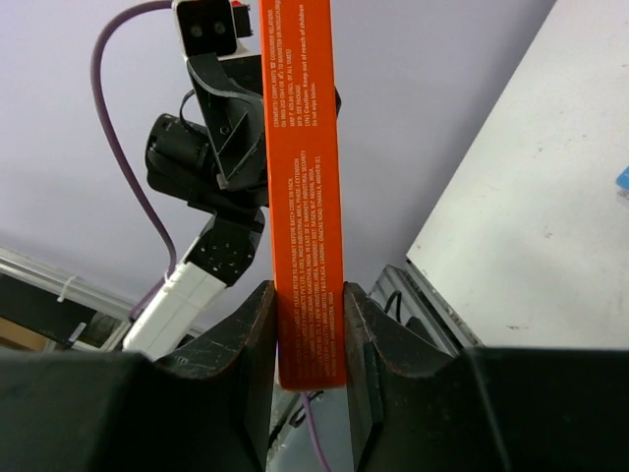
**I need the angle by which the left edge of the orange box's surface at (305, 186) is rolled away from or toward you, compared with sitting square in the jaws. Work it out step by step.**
Normal (right, down, forward): [0.03, 0.03, -1.00]
Line between the fingertips: [1.00, 0.00, 0.01]
Result: 1 degree toward me

